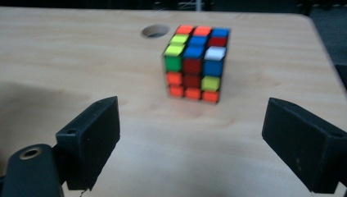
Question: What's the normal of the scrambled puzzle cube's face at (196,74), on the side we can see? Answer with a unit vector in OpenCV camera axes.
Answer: (-0.30, 0.66, -0.69)

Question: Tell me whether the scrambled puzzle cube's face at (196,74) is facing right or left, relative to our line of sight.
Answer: left

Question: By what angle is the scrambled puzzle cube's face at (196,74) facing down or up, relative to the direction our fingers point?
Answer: down by 26 deg

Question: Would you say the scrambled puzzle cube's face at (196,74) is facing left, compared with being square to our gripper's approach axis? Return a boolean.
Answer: true

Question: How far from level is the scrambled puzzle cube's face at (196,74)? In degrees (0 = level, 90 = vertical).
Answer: 85 deg

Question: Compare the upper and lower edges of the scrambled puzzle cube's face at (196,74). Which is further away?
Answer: lower

